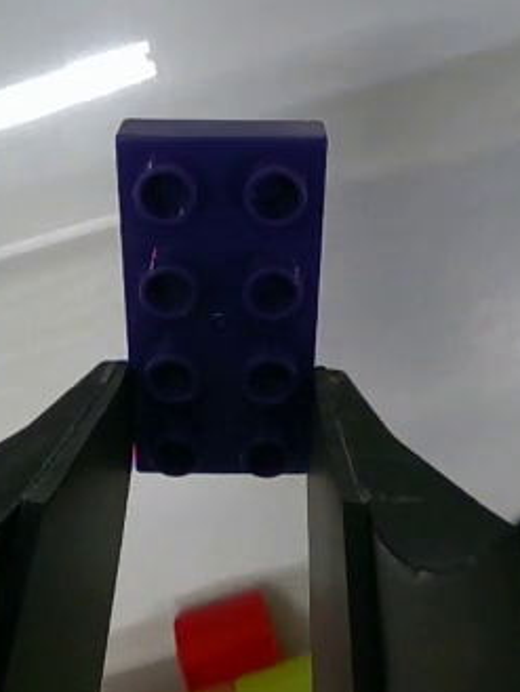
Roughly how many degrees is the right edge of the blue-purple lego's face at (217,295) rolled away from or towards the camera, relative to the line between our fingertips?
0°
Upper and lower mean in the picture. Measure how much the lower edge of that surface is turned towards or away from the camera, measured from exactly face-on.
away by 21°
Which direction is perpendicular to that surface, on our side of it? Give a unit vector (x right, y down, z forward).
(0.02, 0.42, -0.91)
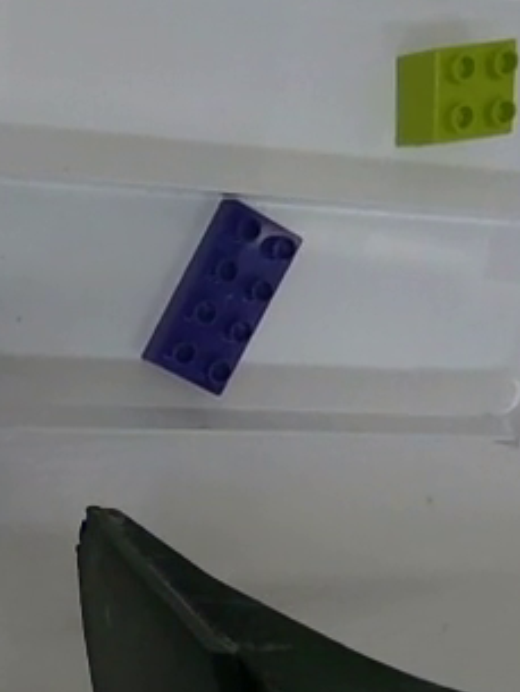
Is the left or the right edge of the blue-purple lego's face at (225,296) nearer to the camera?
left
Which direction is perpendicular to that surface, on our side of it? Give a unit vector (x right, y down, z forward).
(0.48, 0.13, -0.87)
